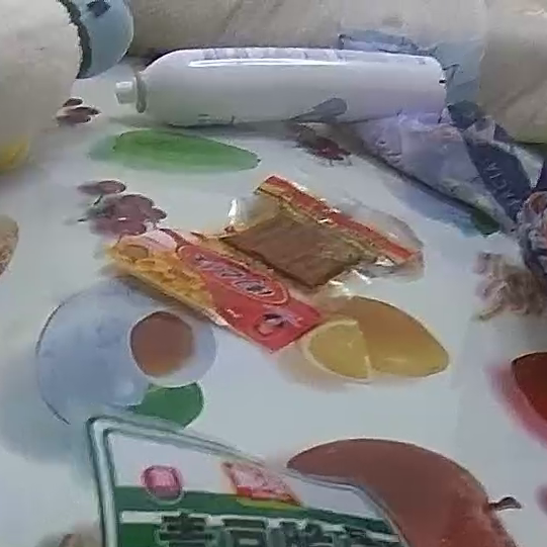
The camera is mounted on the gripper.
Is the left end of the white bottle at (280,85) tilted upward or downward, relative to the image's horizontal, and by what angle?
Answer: down by 1 deg
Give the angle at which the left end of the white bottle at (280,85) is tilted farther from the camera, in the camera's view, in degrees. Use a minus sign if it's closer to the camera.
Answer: -15
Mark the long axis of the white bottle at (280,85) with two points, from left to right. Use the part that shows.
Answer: (116,96) and (445,91)
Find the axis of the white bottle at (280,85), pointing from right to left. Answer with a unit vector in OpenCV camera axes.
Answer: [-0.97, 0.08, -0.23]
